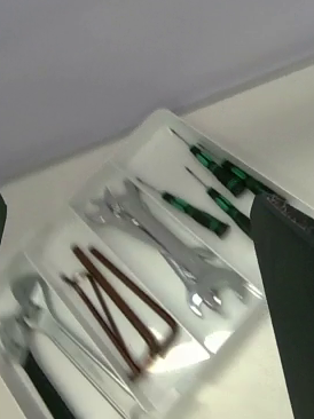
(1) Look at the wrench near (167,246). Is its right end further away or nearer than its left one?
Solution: nearer
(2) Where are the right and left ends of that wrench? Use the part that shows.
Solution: (236,310) and (103,186)
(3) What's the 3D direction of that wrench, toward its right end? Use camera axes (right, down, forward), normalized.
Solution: x=0.65, y=0.57, z=-0.51
